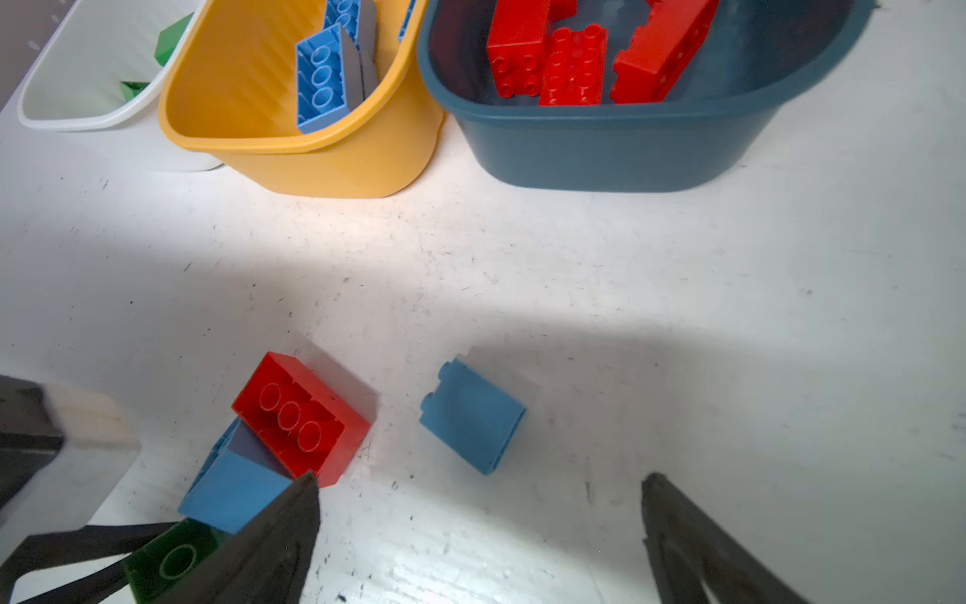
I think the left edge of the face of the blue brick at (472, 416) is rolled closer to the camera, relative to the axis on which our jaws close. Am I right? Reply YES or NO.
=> NO
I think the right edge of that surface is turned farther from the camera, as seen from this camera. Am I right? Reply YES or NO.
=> NO
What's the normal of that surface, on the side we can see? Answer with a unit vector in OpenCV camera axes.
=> (-0.24, -0.29, -0.92)
